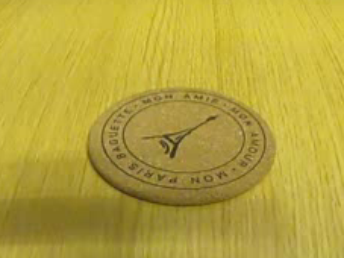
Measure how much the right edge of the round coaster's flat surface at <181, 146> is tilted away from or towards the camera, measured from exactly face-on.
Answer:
away by 4°
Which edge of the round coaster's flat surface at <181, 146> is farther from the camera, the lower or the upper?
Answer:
upper
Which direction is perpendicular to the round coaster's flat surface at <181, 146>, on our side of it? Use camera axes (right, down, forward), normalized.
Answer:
x=0.03, y=-0.78, z=-0.63
